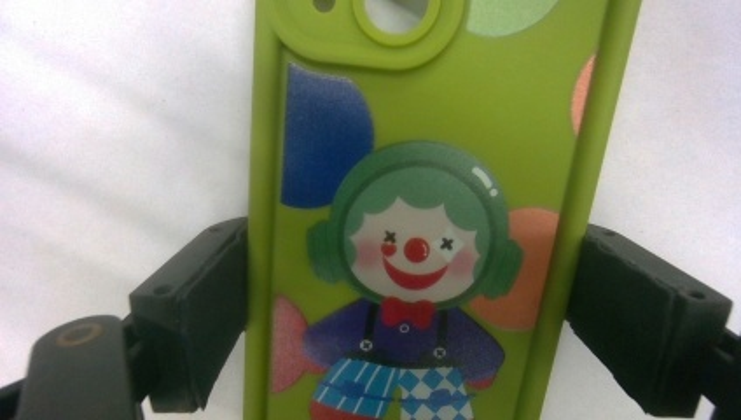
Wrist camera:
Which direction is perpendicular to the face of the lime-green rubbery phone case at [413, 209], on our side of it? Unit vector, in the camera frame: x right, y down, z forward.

x=-0.01, y=0.20, z=-0.98

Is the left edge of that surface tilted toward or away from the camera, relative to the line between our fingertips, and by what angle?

1° away

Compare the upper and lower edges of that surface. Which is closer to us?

upper

